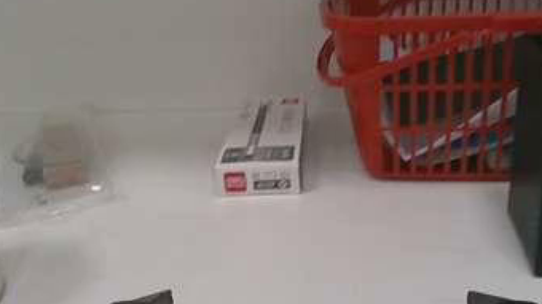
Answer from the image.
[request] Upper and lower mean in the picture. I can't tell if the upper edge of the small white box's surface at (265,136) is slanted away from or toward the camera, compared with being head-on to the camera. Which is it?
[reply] away from the camera
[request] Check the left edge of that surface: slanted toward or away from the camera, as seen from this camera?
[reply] away from the camera
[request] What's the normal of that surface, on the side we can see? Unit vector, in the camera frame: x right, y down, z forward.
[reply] x=-0.09, y=-0.92, z=-0.39
